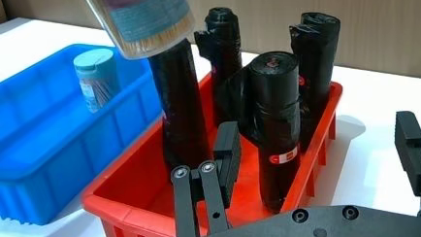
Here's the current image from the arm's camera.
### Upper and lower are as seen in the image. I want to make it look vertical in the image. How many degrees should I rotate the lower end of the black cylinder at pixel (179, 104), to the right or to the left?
turn it left by 9°

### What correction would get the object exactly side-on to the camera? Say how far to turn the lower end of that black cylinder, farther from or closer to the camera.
turn it closer to the camera by 31°

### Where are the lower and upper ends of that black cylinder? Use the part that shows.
(189, 169) and (169, 42)

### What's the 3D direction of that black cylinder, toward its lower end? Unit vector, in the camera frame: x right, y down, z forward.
(0.13, 0.83, 0.55)

